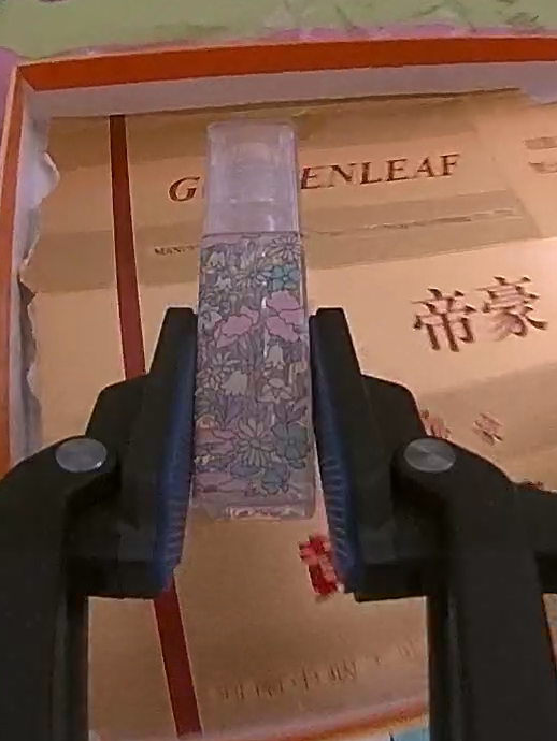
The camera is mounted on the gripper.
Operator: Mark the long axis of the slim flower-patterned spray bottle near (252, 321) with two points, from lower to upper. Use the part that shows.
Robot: (251, 520) and (254, 120)
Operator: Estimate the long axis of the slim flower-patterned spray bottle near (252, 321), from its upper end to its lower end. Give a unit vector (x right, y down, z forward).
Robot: [0.01, 0.96, -0.28]
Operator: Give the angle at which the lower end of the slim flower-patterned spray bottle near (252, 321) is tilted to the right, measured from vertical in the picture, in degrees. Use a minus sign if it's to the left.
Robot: 0
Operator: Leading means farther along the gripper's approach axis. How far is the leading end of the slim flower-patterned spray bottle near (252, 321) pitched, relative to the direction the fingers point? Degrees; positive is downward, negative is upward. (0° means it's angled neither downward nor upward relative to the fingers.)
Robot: -40
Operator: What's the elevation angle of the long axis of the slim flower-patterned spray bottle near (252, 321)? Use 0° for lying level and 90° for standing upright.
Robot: 9 deg
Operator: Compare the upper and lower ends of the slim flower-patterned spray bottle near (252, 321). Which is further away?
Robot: upper
